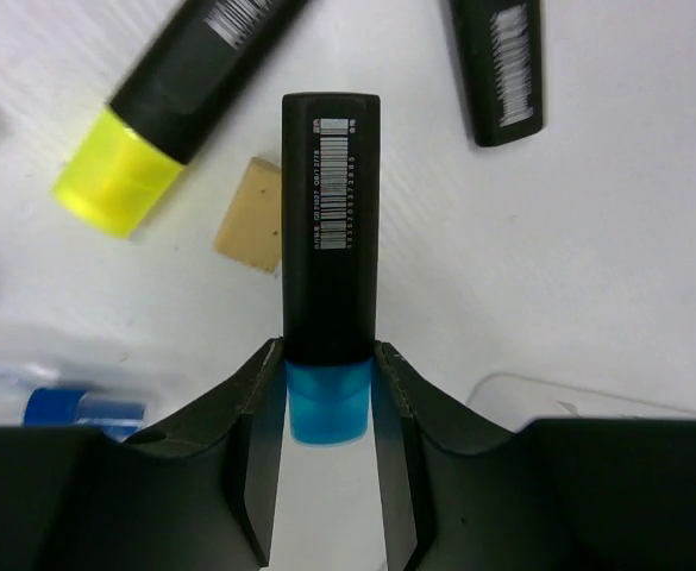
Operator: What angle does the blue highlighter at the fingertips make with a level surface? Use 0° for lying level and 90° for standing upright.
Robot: 3°
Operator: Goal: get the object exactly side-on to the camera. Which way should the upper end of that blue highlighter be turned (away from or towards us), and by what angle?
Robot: turn it 26° away from us
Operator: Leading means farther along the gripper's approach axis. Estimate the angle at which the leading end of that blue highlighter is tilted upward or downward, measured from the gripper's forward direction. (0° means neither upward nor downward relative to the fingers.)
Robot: 65° up
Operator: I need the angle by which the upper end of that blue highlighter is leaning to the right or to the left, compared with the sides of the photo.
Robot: 0°
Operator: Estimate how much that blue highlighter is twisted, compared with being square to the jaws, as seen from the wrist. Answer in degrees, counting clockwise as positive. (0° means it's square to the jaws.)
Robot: 1
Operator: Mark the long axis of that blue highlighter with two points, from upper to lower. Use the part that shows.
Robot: (x=329, y=93) and (x=329, y=445)
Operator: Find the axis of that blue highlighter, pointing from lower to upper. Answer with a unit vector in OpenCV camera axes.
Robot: x=0.01, y=-0.91, z=-0.41
